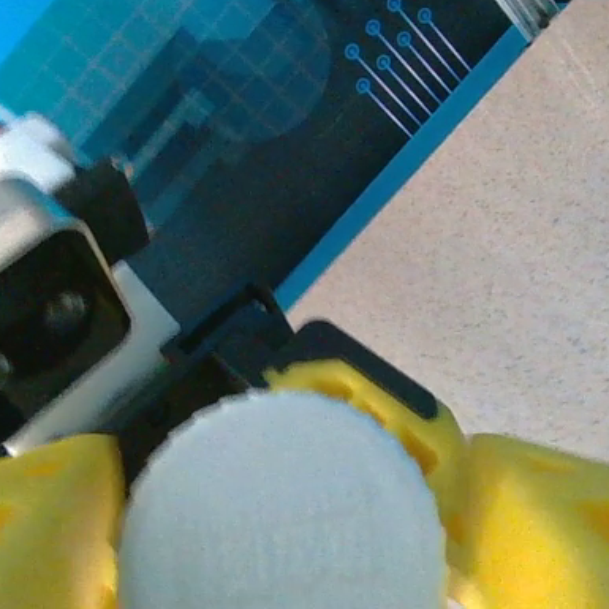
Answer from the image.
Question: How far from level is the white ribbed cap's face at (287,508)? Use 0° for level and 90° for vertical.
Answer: 40 degrees

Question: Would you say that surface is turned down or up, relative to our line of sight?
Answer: Up

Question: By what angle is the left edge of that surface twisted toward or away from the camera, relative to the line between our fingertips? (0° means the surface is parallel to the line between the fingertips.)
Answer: Away from the camera by 7 degrees

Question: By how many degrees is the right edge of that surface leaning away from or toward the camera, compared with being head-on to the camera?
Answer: Toward the camera by 7 degrees

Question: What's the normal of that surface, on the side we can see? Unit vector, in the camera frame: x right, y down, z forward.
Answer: (-0.10, -0.49, -0.86)

